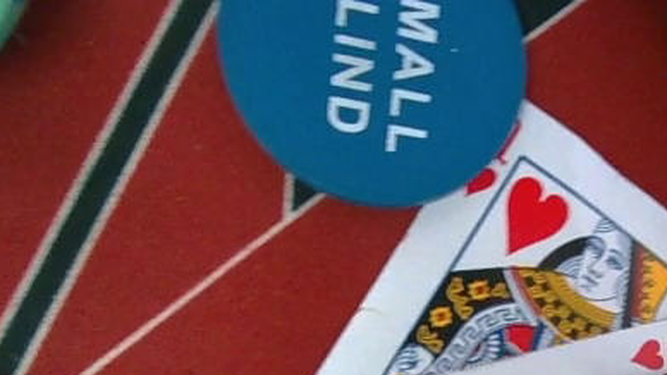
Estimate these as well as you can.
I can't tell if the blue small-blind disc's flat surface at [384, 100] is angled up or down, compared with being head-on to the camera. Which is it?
Up
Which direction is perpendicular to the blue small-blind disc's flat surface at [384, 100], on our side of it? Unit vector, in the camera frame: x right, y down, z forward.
(0.00, -0.17, -0.99)
